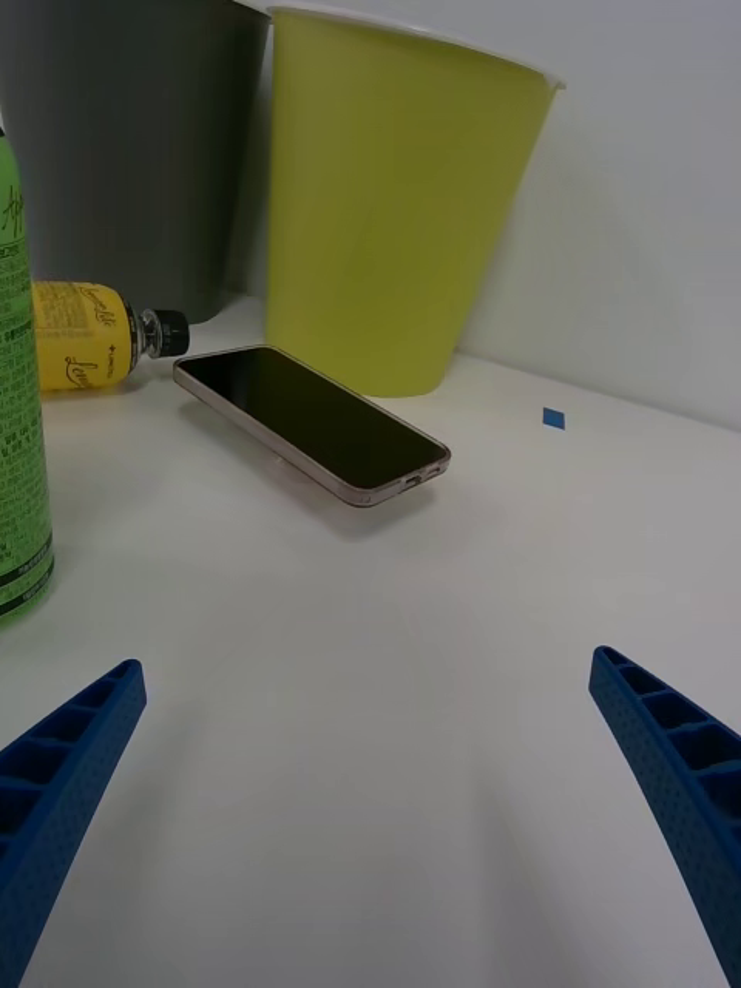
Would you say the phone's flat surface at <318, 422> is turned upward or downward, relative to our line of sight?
up
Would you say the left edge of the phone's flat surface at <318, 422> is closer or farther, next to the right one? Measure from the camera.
closer
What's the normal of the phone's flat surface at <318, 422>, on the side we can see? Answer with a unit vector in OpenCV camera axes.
x=0.19, y=-0.82, z=-0.54
